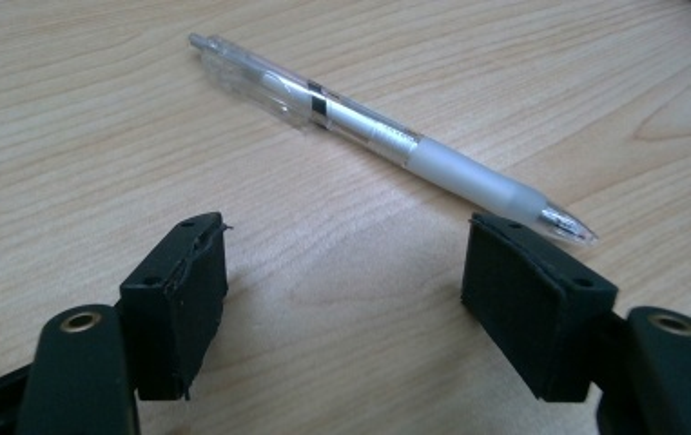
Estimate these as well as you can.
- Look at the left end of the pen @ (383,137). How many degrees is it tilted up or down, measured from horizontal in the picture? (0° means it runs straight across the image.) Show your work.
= Ends: left (186,44); right (597,239)
Result: 25 deg up.
